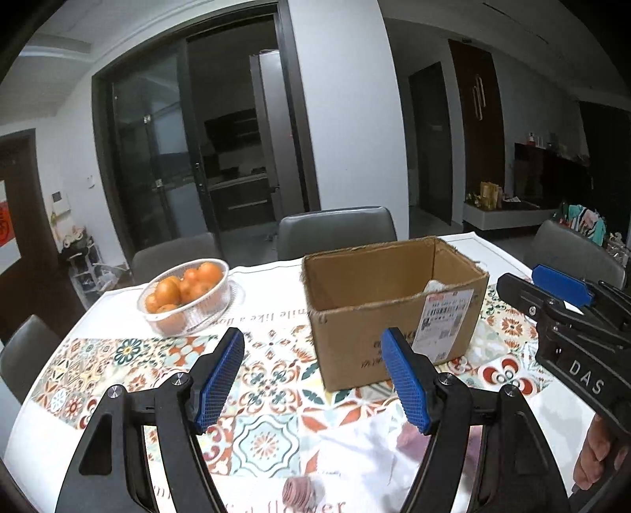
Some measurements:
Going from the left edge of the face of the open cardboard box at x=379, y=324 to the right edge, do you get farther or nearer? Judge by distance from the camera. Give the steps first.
Normal (right, down, forward): x=0.10, y=0.42, z=-0.90
Result: farther
